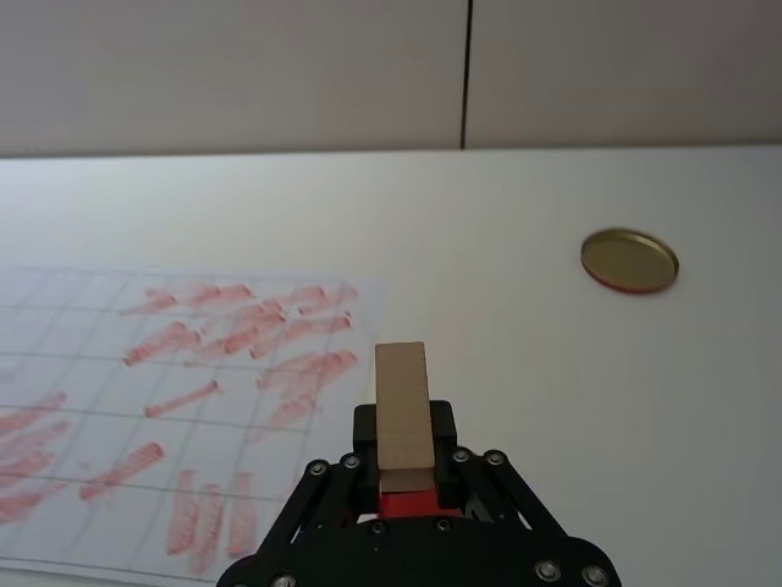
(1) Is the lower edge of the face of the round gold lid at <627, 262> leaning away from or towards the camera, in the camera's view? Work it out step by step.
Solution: Normal (right, down, forward): x=-0.07, y=-0.61, z=-0.79
Result: towards
